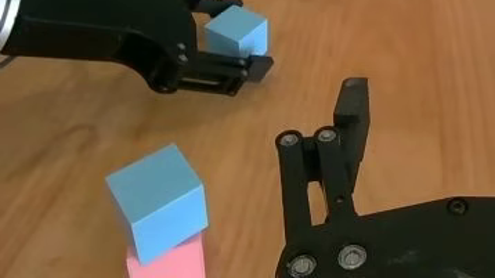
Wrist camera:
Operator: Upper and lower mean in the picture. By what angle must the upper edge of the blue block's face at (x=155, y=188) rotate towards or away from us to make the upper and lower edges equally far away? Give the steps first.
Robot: Normal (right, down, forward): (-0.08, -0.67, -0.74)
Result: Turn it towards us by 39°.
